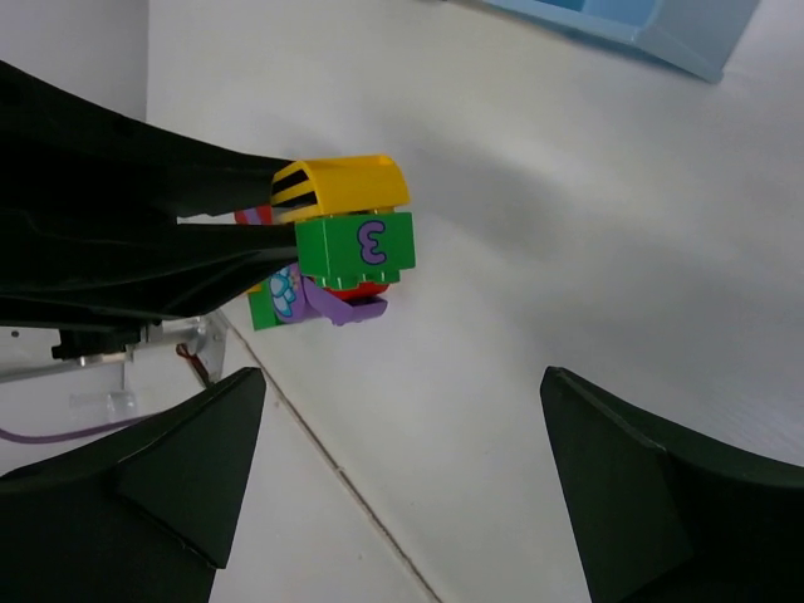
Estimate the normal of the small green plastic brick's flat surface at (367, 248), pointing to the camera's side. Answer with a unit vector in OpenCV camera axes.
[0.39, 0.13, -0.91]
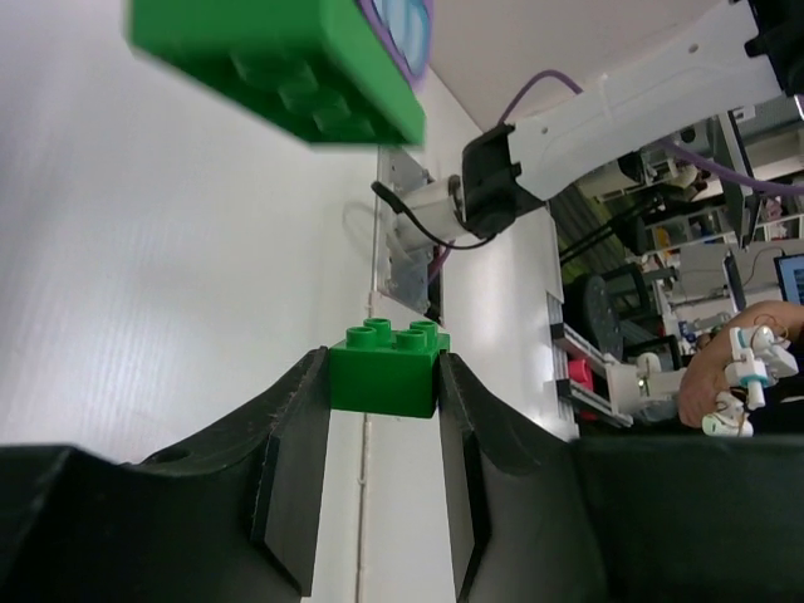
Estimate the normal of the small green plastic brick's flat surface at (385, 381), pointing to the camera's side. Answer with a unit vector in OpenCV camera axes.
[-0.20, 0.19, -0.96]
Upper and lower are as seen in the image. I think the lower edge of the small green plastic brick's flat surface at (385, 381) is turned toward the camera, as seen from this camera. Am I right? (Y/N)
N
